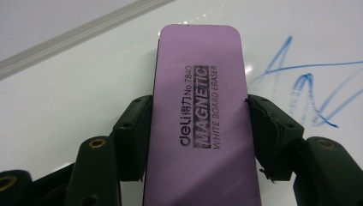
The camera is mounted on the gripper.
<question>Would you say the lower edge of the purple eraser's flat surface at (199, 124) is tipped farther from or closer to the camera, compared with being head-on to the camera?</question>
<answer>Closer</answer>
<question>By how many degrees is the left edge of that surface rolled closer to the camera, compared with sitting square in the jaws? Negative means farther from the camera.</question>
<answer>1</answer>
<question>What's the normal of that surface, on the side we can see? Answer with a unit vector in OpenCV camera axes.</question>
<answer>[0.01, -0.37, -0.93]</answer>
